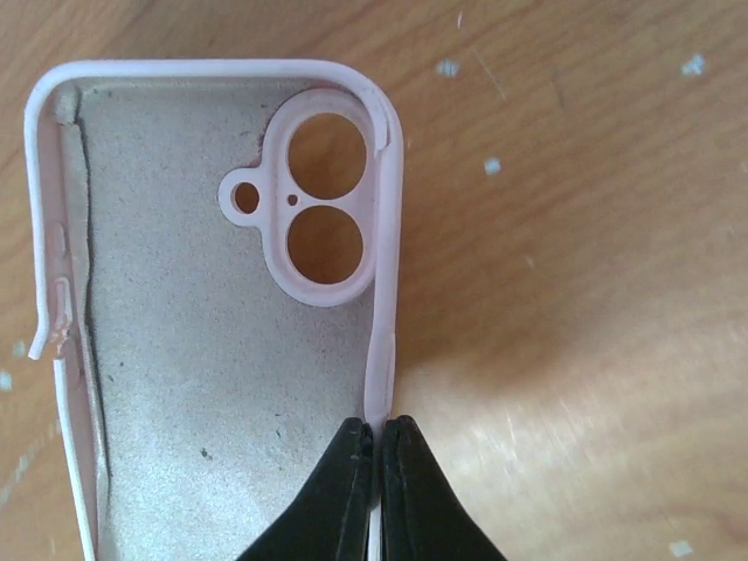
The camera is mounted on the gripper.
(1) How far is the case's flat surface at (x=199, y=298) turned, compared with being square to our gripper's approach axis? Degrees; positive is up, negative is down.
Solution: 15
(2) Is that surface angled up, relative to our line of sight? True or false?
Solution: False.
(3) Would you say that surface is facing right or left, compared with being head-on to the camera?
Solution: Left.
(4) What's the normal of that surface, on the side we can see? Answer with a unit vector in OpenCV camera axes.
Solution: x=-0.14, y=0.22, z=-0.97
